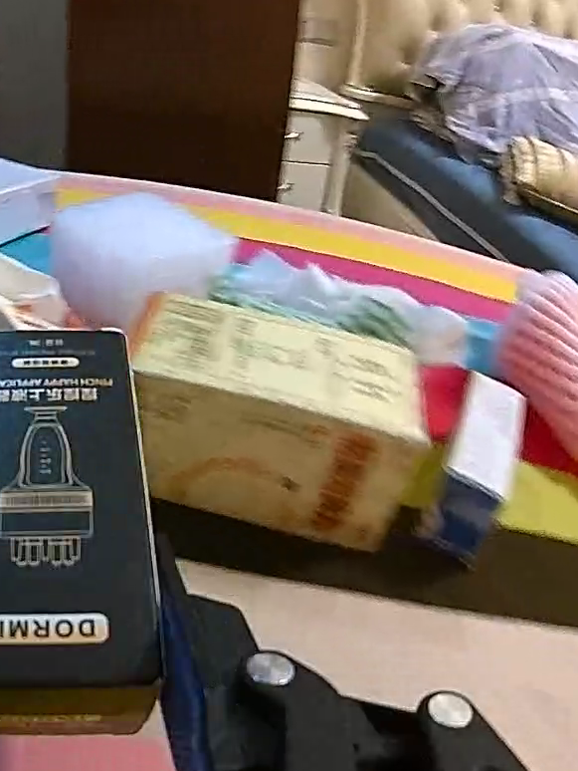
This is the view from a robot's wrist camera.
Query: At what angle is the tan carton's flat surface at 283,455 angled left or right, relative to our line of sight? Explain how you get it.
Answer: Normal (right, down, forward): (-0.03, 0.50, -0.86)
Result: left by 4°
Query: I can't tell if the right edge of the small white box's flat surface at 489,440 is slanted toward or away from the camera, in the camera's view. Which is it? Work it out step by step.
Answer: Normal (right, down, forward): (0.26, -0.77, -0.58)
Result: away
